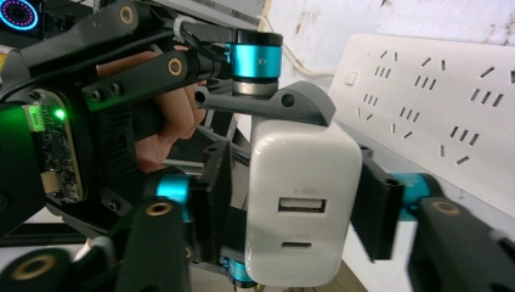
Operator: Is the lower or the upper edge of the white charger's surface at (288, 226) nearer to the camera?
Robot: Upper.
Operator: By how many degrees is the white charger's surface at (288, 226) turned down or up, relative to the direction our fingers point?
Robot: 5° down.
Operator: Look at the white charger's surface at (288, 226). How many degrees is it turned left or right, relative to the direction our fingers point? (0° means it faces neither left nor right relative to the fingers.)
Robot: 4° left.
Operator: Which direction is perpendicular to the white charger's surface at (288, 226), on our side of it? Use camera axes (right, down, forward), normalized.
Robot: (-0.06, 0.38, -0.92)
